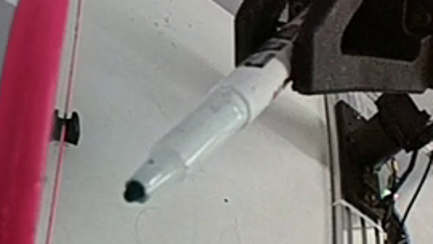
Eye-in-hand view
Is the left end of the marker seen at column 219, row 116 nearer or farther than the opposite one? nearer
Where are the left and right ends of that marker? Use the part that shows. column 126, row 200 and column 309, row 27
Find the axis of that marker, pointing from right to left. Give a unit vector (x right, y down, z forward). (-0.55, 0.51, -0.66)
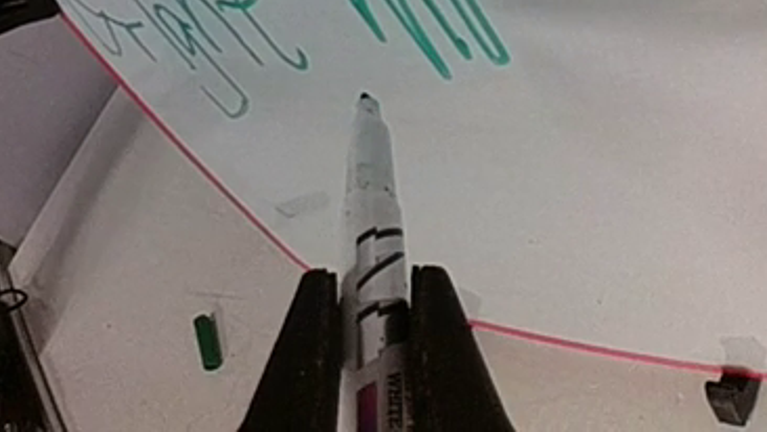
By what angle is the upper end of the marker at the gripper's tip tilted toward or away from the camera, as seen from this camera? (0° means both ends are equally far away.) away by 58 degrees
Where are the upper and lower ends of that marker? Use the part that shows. column 367, row 95 and column 384, row 431
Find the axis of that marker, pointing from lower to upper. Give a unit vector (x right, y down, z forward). (-0.04, -0.53, 0.84)
